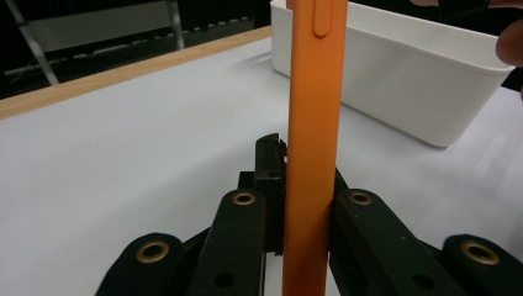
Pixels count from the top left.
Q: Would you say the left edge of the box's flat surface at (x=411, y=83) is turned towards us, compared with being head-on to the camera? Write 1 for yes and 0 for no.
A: 0
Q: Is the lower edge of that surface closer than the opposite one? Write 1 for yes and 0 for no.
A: 0
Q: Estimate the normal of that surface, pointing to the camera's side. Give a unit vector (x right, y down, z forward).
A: (-0.70, 0.50, -0.51)
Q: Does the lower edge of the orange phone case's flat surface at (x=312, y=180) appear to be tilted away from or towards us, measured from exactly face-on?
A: Away from us
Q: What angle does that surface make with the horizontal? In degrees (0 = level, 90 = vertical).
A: 60 degrees
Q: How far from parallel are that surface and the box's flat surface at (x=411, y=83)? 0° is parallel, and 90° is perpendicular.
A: 53 degrees
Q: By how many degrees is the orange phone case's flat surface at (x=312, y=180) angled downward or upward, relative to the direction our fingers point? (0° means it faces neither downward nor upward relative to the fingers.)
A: Upward by 6 degrees
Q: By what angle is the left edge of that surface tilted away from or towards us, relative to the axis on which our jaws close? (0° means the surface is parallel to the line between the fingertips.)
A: 0 degrees
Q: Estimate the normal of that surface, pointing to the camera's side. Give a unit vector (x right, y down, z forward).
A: (-0.01, 0.20, -0.98)
